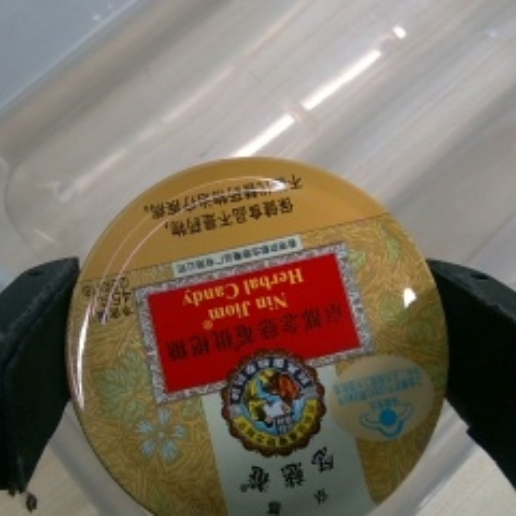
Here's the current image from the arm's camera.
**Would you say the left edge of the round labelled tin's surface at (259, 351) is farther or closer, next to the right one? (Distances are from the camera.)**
Closer

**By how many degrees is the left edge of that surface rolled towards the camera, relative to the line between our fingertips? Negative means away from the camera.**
2

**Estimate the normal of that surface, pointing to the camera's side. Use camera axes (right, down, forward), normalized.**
[0.14, -0.15, -0.98]

